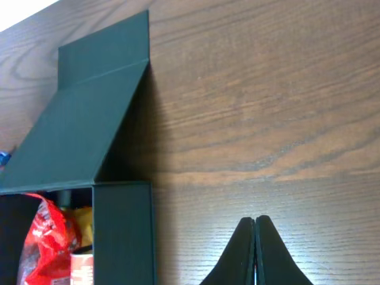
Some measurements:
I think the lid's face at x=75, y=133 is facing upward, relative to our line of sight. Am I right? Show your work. Normal (right, down, forward): [-0.55, -0.51, -0.66]
Result: Yes.
